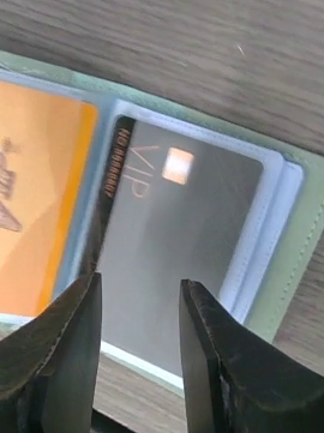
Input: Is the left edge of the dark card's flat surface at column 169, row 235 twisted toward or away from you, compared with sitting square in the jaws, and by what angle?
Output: away by 17 degrees
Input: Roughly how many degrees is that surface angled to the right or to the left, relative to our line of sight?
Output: left by 15 degrees
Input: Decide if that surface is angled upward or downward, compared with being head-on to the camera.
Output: down
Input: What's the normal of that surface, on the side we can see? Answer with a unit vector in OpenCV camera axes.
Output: [-0.26, 0.22, -0.94]
